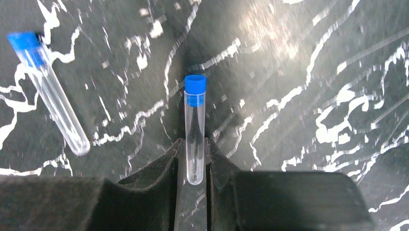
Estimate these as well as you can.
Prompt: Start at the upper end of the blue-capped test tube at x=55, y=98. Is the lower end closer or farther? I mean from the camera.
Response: Farther

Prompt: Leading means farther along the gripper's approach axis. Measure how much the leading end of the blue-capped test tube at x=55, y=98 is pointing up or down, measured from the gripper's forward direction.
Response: Up by 72 deg

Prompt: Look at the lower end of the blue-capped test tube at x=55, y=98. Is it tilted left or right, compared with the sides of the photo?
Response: Right

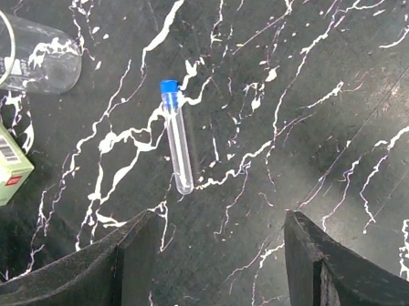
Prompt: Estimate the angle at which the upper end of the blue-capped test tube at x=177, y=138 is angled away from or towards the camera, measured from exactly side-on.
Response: Away by 4 deg

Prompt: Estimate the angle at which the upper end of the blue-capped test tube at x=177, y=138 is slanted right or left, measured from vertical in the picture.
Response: Left by 9 deg

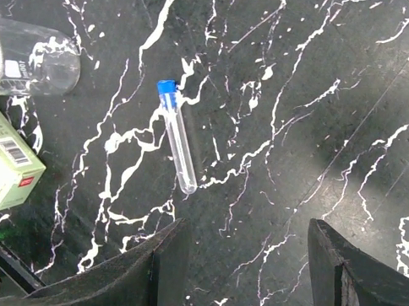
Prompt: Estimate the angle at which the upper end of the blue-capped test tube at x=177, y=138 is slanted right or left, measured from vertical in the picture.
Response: Left by 12 deg

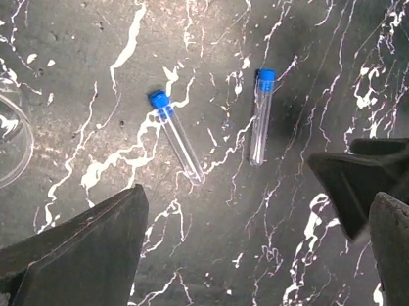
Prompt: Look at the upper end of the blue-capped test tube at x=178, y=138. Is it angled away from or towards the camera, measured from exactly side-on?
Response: Towards

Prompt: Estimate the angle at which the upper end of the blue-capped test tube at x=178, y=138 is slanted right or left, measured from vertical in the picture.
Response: Left by 25 deg

